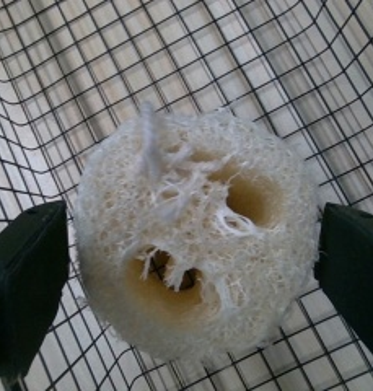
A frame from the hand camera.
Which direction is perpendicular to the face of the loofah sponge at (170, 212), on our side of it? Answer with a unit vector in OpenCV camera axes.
[0.13, 0.14, -0.98]
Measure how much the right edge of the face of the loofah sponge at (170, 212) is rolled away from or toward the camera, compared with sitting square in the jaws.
2 deg away from the camera
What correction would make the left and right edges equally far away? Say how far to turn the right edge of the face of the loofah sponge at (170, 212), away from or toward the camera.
Turn it 5 deg toward the camera
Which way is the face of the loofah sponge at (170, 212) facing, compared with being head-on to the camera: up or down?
Down
